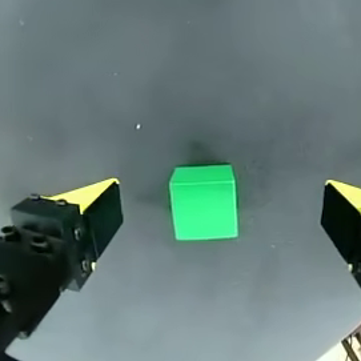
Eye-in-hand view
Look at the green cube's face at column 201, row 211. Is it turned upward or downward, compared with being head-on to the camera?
Downward.
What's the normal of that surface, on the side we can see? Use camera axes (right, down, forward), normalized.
[-0.11, 0.32, -0.94]
